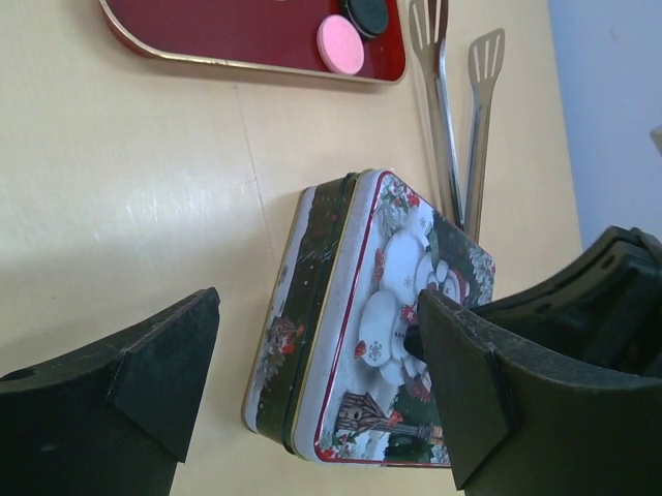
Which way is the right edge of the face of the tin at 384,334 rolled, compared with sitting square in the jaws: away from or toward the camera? away from the camera
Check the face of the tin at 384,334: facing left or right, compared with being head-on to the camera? right
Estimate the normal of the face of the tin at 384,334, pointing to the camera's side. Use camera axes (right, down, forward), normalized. [0.68, -0.05, -0.74]
